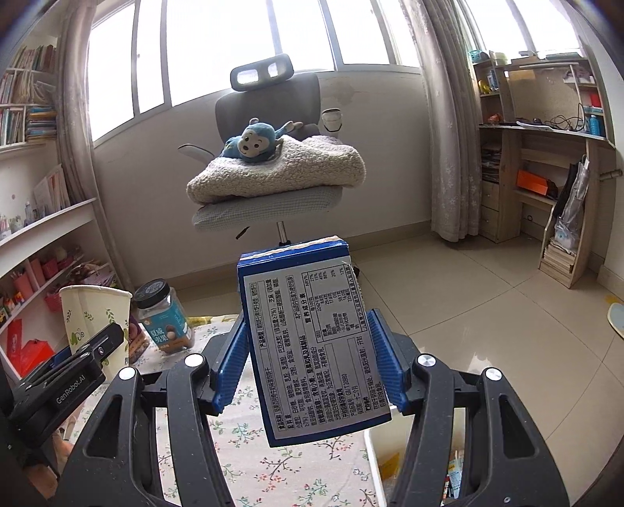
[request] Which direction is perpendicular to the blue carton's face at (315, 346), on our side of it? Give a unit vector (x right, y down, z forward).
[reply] (0.02, -0.42, -0.91)
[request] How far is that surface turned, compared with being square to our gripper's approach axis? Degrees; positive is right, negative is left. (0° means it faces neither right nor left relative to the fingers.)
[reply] 1
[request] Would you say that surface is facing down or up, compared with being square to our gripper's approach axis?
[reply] Up
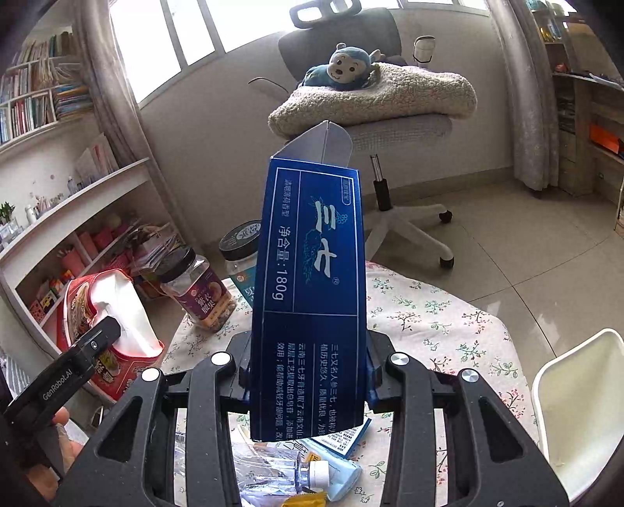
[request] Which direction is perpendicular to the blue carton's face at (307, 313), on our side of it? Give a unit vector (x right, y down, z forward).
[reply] (0.21, -0.24, -0.95)
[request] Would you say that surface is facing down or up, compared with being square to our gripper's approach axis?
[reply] Up
